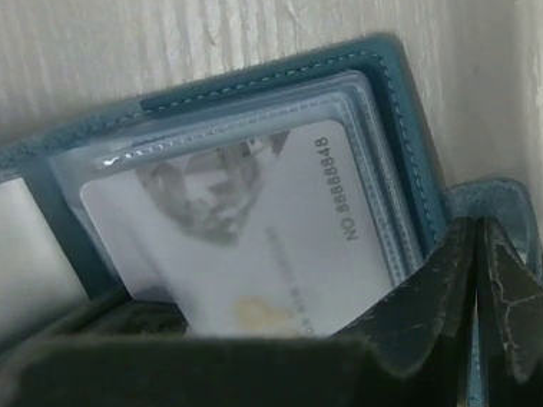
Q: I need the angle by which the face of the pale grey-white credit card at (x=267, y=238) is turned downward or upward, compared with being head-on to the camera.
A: downward by 24°
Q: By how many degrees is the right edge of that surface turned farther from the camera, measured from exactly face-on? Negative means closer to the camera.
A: -9
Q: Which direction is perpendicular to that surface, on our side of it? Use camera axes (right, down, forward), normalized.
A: [-0.13, 0.35, -0.93]
